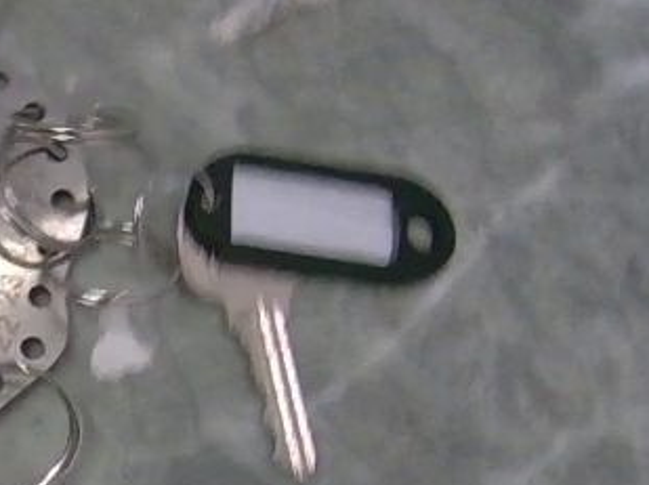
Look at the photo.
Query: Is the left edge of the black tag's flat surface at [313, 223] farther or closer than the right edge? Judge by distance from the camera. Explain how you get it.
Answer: Normal (right, down, forward): [0.50, -0.38, -0.78]
Result: closer
